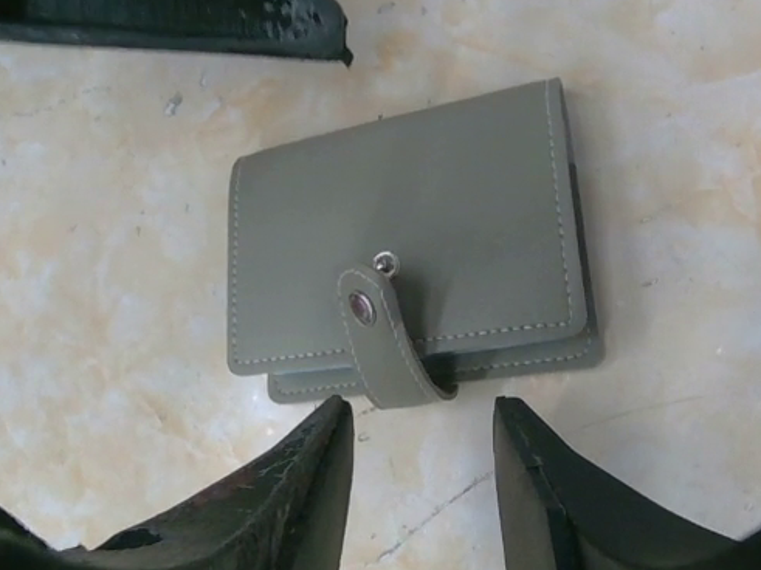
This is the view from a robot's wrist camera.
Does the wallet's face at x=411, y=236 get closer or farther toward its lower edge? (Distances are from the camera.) closer
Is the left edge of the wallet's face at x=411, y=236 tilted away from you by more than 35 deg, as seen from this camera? no
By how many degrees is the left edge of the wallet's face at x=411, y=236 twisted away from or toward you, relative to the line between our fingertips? 18 deg away
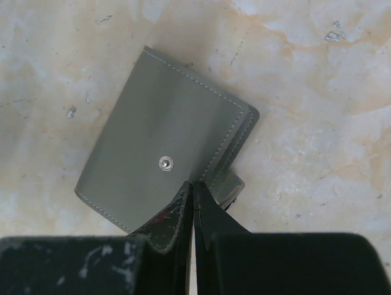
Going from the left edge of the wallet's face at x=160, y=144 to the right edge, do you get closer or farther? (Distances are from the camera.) closer
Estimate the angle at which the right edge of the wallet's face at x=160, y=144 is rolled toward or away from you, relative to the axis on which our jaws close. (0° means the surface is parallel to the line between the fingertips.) 15 deg toward
